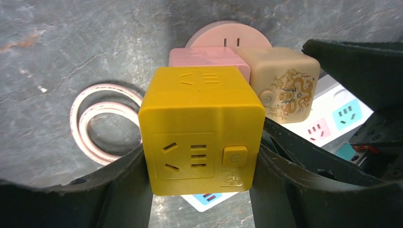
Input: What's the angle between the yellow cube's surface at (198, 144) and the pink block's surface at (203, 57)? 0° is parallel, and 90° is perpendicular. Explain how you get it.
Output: Normal (right, down, forward): (0.06, 0.45, -0.89)
Other normal: (-0.04, -0.86, -0.51)
Result: 86 degrees
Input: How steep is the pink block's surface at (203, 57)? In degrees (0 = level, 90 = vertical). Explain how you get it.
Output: Normal (right, down, forward): (-0.04, -0.86, -0.51)
Up: (0.11, 0.46, -0.88)
Result: 87 degrees
